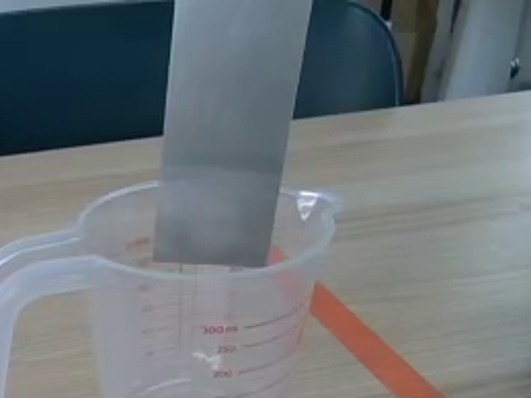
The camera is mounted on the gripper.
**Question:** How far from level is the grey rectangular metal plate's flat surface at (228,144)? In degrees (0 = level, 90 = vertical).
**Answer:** 84 deg

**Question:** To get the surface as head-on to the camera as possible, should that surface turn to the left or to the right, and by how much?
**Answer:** turn it 1 deg left

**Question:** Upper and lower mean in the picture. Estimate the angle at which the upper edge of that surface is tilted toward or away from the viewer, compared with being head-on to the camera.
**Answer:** 23 deg toward

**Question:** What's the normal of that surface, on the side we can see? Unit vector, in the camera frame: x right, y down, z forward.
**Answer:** x=0.05, y=0.45, z=-0.89

